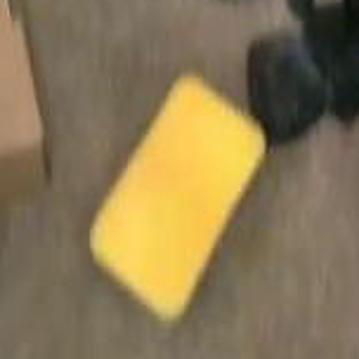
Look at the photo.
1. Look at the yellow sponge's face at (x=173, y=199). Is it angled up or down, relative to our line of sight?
up
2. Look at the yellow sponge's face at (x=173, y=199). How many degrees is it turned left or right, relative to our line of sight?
6 degrees right
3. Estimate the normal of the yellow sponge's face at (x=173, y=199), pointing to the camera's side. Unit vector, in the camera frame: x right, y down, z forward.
x=0.10, y=-0.29, z=-0.95
